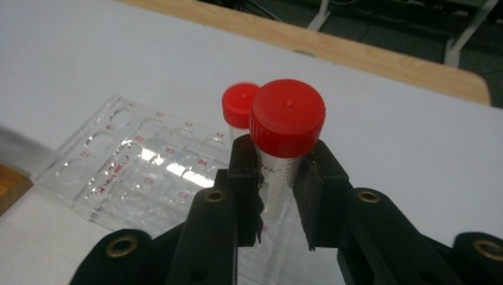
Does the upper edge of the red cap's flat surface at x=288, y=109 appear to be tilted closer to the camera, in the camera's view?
Nope
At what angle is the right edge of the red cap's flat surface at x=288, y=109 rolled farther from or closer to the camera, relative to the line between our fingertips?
0°
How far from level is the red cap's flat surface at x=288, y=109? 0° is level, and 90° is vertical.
8°
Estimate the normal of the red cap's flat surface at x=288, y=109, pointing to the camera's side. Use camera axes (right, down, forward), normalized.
[0.02, -0.48, -0.88]
